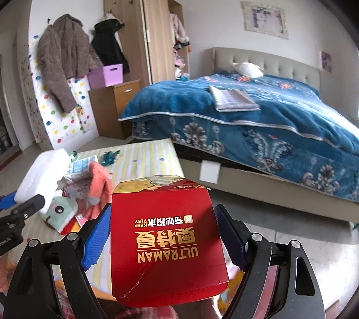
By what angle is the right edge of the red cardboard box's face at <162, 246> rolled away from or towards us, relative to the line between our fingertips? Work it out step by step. Normal (right, down, forward): (0.11, -0.73, -0.67)
Line between the fingertips: (0.99, 0.01, 0.10)
Result: 2 degrees away.
